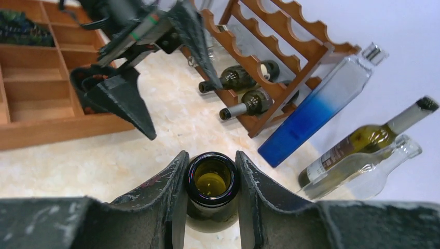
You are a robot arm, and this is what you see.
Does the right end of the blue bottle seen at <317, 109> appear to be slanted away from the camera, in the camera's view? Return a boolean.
false
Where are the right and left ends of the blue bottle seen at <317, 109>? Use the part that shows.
<380, 47> and <265, 160>
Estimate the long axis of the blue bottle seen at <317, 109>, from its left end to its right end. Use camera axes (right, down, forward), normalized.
[0.42, -0.64, -0.64]
